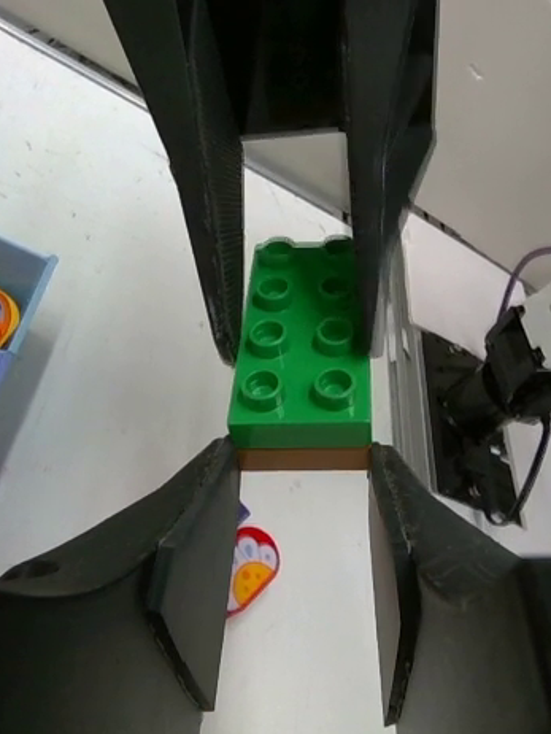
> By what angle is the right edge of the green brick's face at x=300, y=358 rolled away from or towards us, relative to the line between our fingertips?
4° towards
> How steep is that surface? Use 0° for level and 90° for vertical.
39°
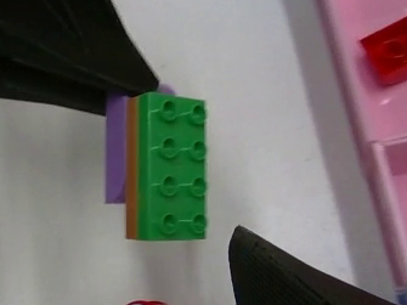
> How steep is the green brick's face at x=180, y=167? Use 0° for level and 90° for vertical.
50°
